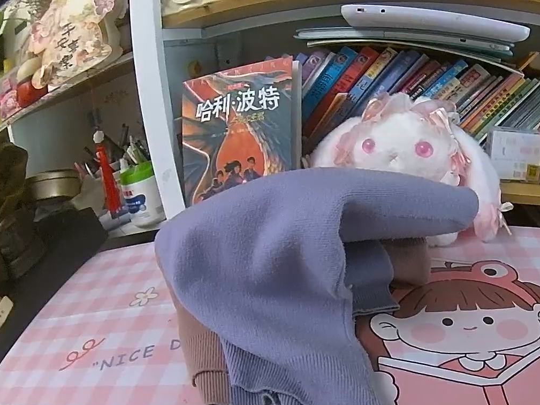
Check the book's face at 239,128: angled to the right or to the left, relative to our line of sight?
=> To the left
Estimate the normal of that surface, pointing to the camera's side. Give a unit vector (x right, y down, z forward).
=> (-0.47, 0.10, -0.88)
